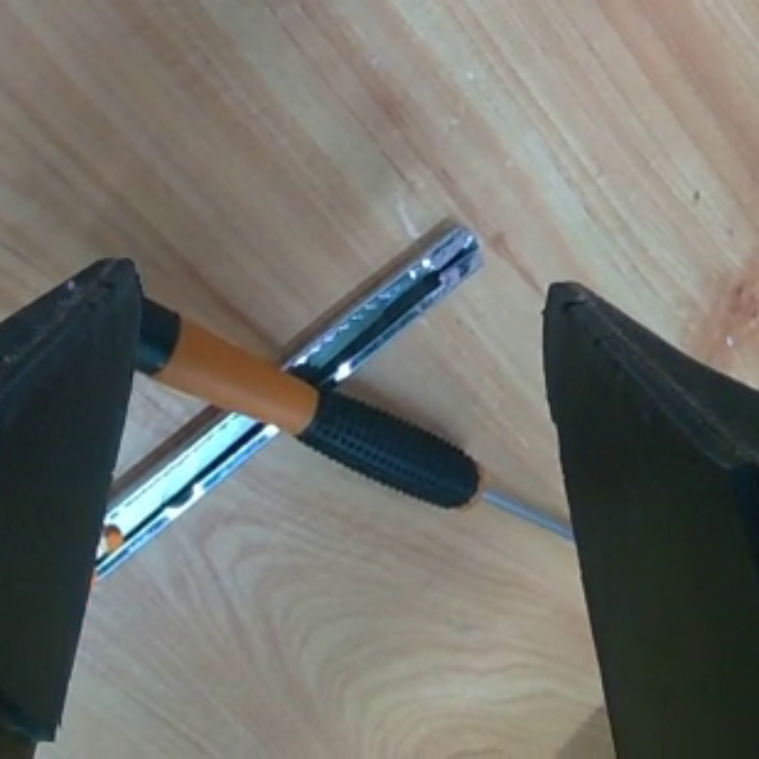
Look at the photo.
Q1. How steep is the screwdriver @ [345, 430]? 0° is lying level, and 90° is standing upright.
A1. 7 degrees

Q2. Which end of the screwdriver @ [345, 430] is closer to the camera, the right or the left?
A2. The left end

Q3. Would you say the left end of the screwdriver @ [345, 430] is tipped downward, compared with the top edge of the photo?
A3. No

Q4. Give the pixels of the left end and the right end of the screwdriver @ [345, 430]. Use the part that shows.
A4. [128, 330] and [572, 534]

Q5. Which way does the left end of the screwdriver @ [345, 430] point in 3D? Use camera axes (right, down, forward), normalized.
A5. (-0.72, -0.36, -0.60)

